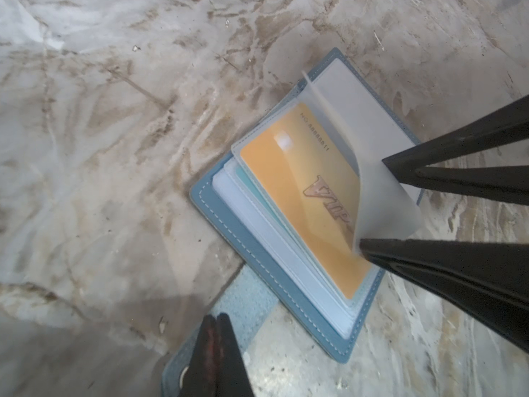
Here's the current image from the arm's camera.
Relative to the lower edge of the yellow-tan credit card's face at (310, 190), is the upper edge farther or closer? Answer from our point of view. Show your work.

Normal (right, down, forward): (0.47, -0.25, -0.85)
Result: Farther.

